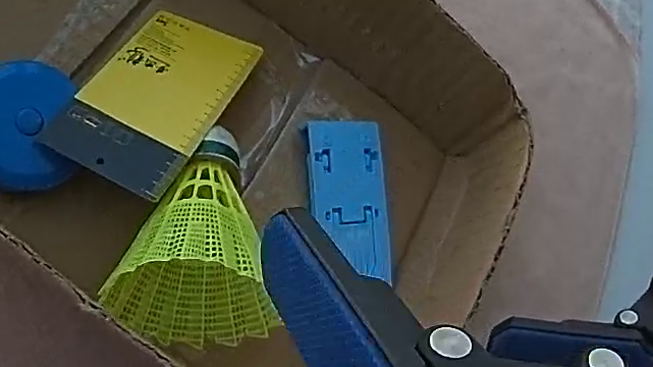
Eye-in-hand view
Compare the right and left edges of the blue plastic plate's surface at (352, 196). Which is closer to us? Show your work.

Normal (right, down, forward): (0.50, -0.20, -0.84)
Result: The left edge.

